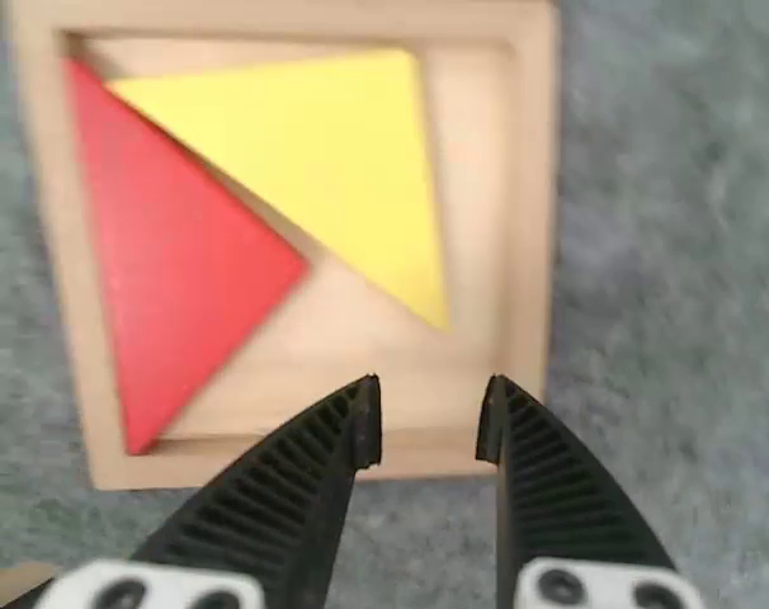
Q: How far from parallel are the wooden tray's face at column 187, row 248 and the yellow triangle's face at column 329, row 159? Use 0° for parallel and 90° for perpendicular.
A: 1°
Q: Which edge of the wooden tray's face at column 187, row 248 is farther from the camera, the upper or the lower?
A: the lower edge
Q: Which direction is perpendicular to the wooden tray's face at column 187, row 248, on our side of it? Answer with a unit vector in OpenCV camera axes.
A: (0.07, 0.25, -0.97)
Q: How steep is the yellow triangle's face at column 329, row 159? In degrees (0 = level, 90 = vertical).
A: 1°
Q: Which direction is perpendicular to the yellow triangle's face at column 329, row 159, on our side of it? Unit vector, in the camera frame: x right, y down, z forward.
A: (0.05, 0.26, -0.96)
